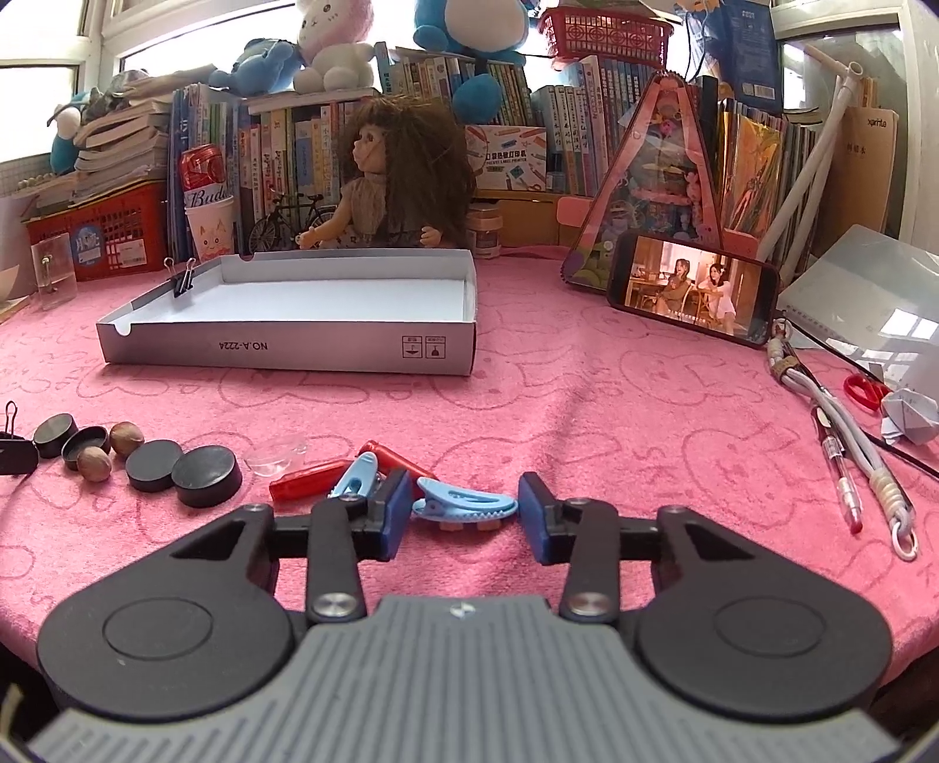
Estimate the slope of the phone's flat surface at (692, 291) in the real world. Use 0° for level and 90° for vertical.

70°.

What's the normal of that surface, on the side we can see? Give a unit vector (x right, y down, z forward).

(-0.51, 0.06, -0.86)

